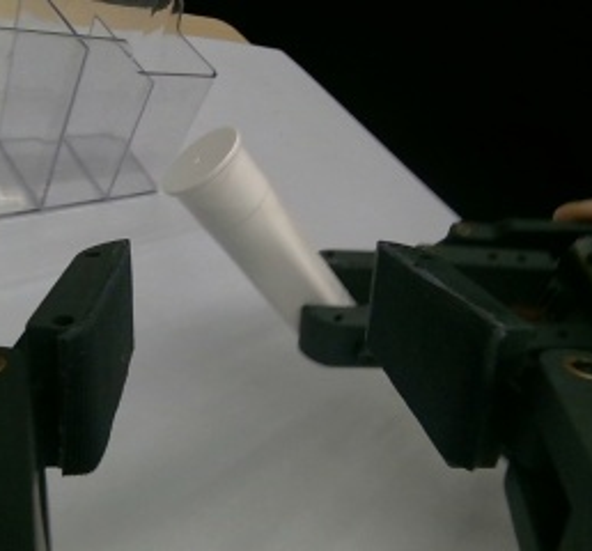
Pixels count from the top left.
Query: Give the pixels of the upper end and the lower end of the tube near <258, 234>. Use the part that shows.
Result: <188, 145> and <328, 322>
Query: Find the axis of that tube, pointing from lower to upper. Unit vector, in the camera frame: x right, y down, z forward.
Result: x=-0.46, y=-0.60, z=-0.66
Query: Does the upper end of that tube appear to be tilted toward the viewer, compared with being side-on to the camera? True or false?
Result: True.
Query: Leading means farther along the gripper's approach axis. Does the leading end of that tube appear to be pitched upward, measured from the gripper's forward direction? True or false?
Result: False.
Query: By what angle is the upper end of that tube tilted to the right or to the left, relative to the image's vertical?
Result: To the left by 38°.
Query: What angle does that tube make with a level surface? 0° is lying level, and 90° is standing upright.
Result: 31°.
